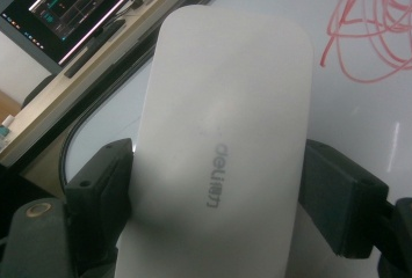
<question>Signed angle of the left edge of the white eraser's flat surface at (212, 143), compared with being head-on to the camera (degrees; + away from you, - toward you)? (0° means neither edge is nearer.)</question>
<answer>-4</answer>
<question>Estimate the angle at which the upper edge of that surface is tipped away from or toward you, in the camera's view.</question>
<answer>5 degrees away.</answer>
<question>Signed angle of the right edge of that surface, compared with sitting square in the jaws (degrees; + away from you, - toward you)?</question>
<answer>-2</answer>
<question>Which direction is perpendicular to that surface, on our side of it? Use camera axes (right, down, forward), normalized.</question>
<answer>x=0.04, y=-0.10, z=-0.99</answer>
